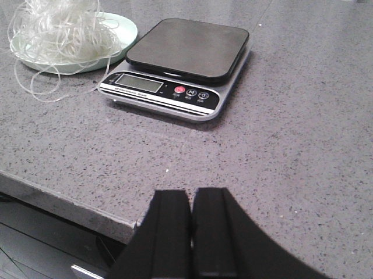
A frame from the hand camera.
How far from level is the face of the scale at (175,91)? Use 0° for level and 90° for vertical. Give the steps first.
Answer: Normal (right, down, forward): [-0.05, -0.64, -0.77]
Up: [0.01, -0.72, -0.69]
Result: 7 degrees.
